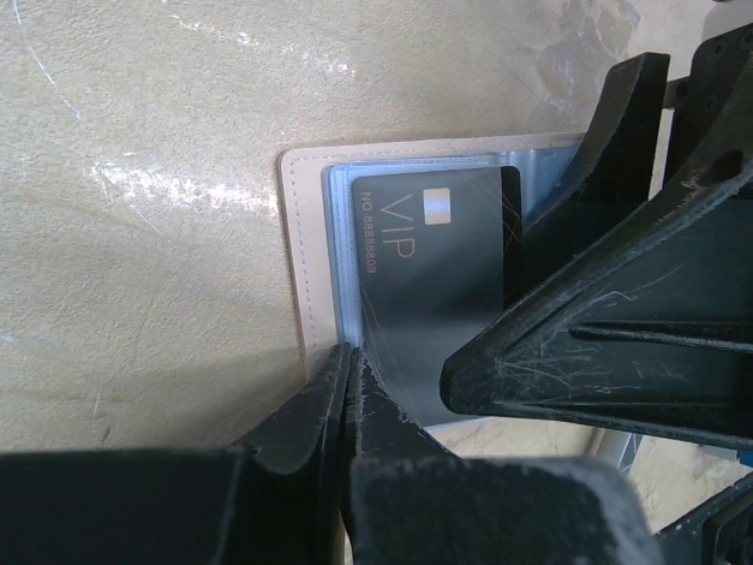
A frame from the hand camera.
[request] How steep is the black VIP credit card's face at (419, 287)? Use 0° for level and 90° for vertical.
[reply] 23 degrees
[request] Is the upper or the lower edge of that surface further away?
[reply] Lower
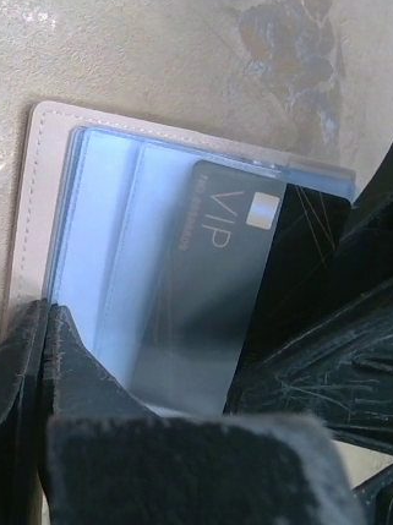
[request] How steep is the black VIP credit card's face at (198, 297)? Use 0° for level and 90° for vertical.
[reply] 40 degrees
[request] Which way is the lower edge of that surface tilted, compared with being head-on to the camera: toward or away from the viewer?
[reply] Away
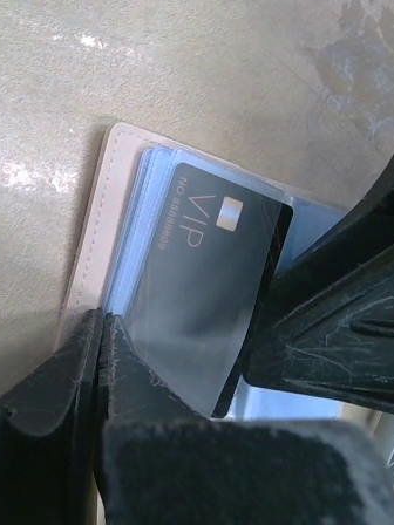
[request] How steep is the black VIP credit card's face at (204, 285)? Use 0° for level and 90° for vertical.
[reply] 9 degrees
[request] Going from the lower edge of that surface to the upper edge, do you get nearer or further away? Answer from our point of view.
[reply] Nearer
